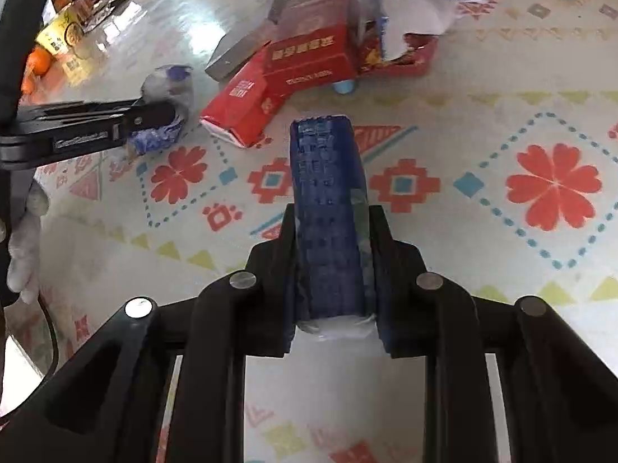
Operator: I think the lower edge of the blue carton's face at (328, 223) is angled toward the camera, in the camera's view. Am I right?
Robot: yes
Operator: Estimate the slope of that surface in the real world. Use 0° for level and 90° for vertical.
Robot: 12 degrees
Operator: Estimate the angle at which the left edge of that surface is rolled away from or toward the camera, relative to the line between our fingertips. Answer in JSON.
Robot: {"direction": "away", "degrees": 6}
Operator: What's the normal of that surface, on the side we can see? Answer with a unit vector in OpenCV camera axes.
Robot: [-0.15, -0.40, -0.90]
